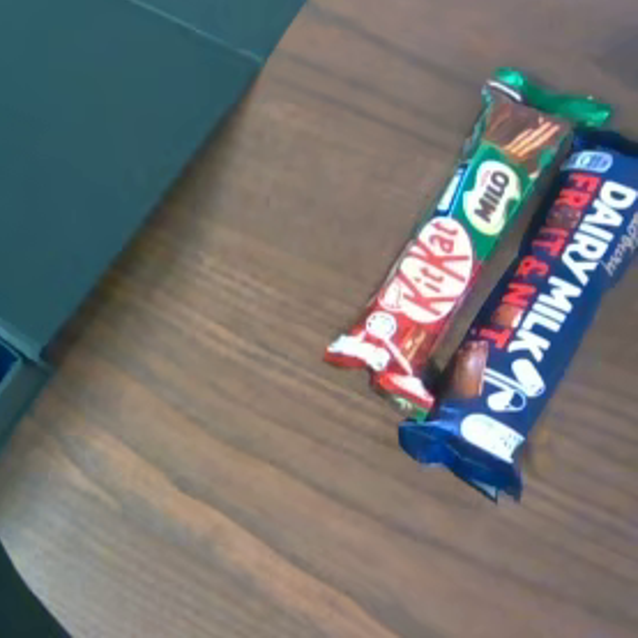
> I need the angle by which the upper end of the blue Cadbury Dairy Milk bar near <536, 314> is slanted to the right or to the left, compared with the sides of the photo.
right by 28°
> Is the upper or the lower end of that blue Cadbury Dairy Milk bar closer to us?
lower
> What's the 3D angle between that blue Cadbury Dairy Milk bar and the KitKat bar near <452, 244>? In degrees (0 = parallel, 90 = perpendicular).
4°
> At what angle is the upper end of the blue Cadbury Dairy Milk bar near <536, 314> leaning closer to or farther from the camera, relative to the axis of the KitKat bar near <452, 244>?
closer by 1°
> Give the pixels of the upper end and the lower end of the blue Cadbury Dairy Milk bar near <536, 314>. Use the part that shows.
<631, 136> and <450, 478>
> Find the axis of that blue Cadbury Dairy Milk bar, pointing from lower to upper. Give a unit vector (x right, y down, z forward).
(0.44, -0.88, 0.21)
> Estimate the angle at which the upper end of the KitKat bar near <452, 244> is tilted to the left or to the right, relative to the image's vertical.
right by 33°
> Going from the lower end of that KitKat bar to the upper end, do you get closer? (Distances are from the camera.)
nope
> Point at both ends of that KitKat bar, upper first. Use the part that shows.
<559, 82> and <358, 387>
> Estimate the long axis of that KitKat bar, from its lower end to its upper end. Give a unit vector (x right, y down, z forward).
(0.50, -0.84, 0.21)
